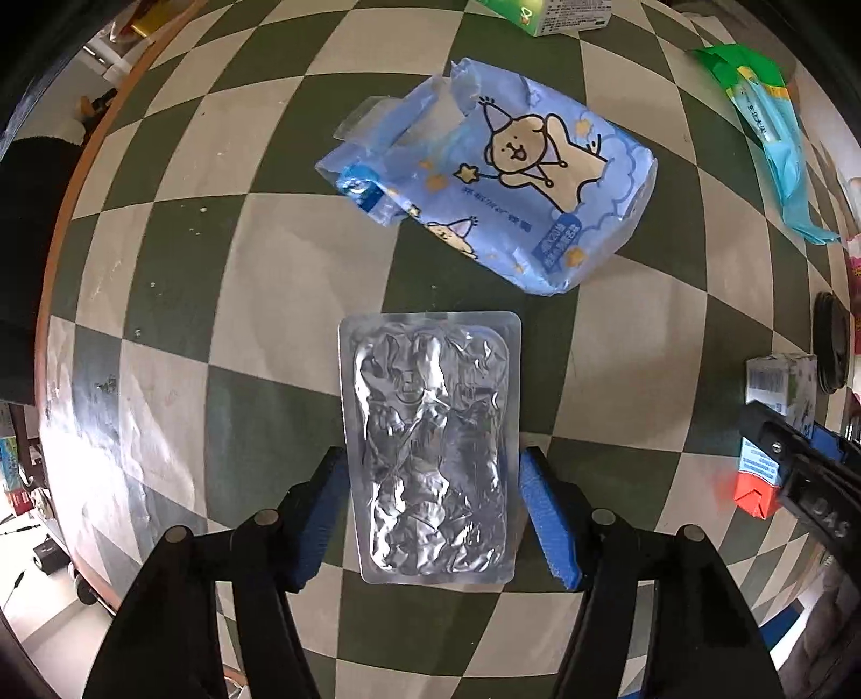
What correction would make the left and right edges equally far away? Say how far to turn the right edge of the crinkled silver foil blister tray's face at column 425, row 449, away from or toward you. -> 0°
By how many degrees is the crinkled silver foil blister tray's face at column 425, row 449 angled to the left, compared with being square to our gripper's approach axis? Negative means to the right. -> 0
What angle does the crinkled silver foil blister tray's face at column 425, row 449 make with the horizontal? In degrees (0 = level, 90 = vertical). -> 1°
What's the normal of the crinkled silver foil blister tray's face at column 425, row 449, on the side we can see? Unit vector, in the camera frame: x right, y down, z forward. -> x=0.01, y=-0.03, z=-1.00
